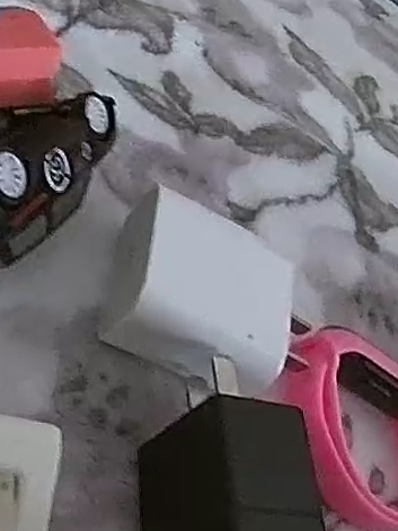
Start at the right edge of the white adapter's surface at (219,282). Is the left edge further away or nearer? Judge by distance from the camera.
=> Nearer
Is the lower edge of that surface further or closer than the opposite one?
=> Closer
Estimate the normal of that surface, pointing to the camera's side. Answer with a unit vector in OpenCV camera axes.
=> (0.53, -0.46, -0.71)
